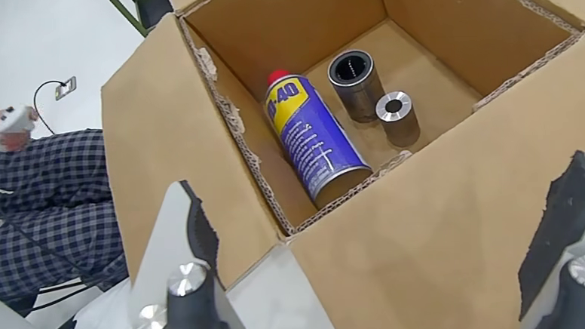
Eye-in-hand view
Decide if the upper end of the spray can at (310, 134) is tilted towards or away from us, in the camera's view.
Away.
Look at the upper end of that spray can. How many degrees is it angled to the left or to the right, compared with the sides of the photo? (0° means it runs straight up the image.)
Left by 30°.
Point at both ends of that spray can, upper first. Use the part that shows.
(274, 71) and (344, 194)
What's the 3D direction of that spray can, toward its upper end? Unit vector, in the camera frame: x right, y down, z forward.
[-0.34, -0.71, 0.62]
